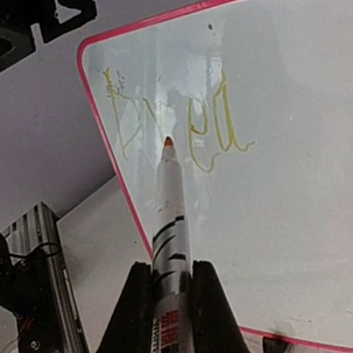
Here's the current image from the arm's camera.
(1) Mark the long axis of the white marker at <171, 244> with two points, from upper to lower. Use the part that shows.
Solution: <169, 136> and <173, 352>
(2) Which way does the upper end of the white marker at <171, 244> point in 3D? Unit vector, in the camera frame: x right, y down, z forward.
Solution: x=-0.02, y=-0.63, z=0.78
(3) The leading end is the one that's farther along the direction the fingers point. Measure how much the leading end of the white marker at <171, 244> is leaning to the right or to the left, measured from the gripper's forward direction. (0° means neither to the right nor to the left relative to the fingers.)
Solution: 1° left
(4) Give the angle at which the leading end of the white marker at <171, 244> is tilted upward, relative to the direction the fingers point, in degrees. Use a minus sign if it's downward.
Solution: -2
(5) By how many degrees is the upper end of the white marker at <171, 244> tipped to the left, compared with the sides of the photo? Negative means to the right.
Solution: 1
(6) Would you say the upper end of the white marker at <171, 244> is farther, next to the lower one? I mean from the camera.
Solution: Yes
